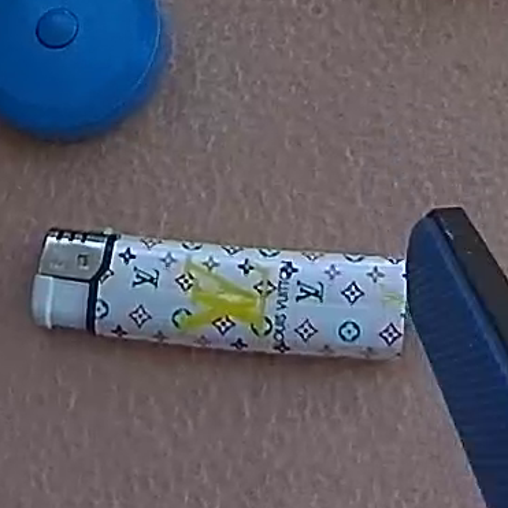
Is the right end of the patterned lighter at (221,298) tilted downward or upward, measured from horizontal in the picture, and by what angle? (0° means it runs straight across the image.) downward by 6°
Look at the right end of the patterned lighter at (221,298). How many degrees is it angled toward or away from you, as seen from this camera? toward me by 6°
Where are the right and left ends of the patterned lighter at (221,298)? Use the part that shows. (408,311) and (34,275)
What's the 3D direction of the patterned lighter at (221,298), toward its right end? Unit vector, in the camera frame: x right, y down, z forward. [0.99, 0.09, -0.07]
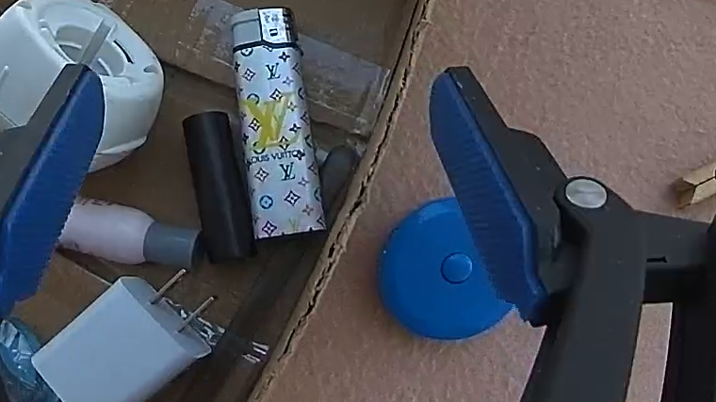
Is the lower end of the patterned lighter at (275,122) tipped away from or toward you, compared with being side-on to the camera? toward me
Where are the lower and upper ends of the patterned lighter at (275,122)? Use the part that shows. (289,235) and (261,8)
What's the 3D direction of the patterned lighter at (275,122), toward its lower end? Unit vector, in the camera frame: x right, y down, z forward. [0.16, 0.98, -0.10]
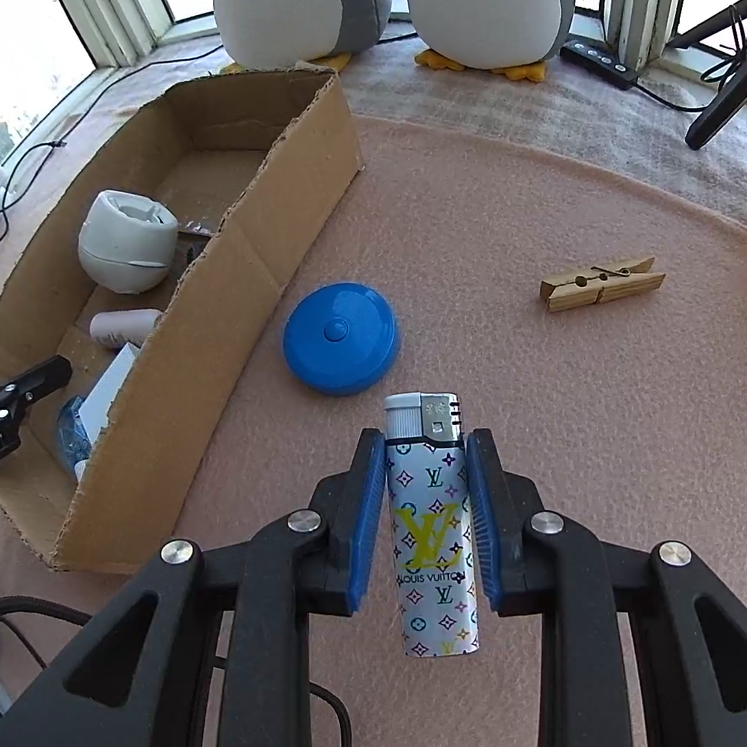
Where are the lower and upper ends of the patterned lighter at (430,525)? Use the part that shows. (441,656) and (419,392)
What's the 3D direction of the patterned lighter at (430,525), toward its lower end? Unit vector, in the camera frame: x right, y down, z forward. [0.04, 0.96, -0.26]
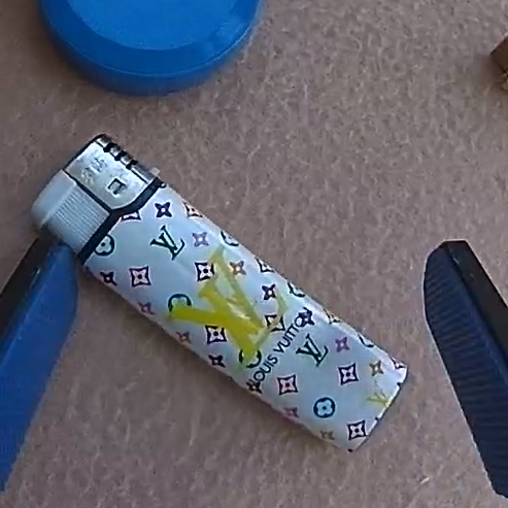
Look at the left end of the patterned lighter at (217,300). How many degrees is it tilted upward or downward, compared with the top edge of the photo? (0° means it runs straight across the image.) upward by 37°
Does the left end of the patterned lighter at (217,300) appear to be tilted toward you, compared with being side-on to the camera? yes
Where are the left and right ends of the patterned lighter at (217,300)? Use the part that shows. (56,172) and (385,417)
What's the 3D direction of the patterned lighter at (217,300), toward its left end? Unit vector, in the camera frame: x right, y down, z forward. [-0.78, -0.60, -0.14]
